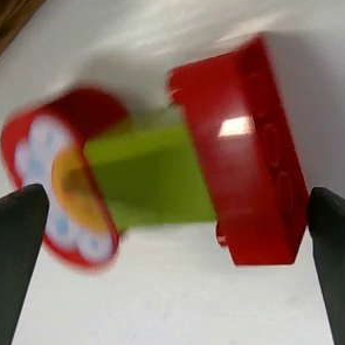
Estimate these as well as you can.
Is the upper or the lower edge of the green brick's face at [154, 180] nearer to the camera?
upper

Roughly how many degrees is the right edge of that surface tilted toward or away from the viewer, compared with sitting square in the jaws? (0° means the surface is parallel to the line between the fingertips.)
23° toward

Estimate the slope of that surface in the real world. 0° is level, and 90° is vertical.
1°

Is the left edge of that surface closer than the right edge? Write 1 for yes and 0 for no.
0

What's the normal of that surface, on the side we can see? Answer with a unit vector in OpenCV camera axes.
[-0.43, 0.41, -0.80]

